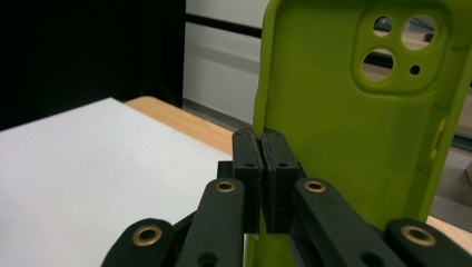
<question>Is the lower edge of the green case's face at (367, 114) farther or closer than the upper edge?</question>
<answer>farther</answer>
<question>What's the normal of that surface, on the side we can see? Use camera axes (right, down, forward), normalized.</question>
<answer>(-0.05, 0.22, -0.98)</answer>
